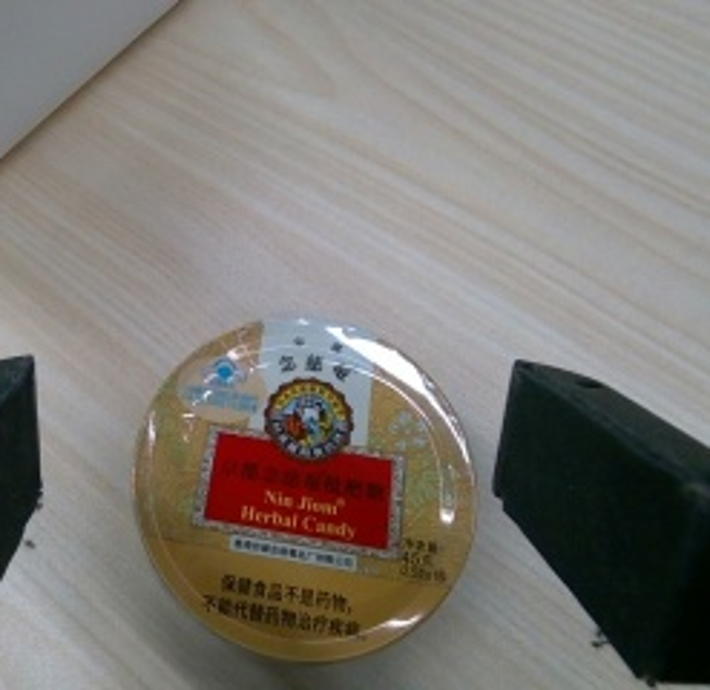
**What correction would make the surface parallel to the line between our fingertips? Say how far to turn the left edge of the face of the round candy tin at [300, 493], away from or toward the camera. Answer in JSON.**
{"turn": "none", "degrees": 0}

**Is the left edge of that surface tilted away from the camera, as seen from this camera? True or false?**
false

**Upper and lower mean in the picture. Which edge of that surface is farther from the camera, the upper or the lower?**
upper

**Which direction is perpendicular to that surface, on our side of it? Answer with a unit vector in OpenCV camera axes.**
(0.21, -0.38, -0.90)

